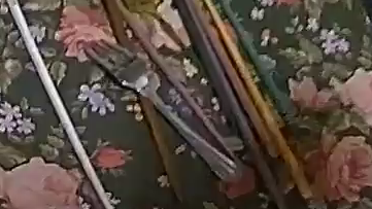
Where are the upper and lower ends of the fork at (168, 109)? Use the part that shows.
(101, 39) and (238, 176)
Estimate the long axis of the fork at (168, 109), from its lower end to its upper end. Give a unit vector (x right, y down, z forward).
x=-0.67, y=-0.71, z=0.22
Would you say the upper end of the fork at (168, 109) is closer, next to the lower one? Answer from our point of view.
No
